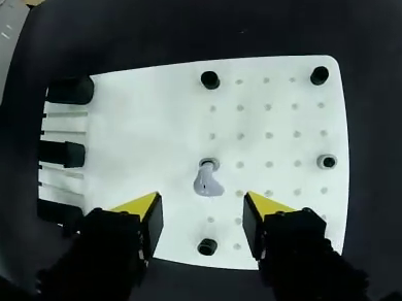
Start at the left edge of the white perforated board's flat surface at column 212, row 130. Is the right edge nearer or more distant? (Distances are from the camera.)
nearer

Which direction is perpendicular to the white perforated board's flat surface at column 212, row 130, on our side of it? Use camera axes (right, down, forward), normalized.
(-0.26, -0.04, -0.96)

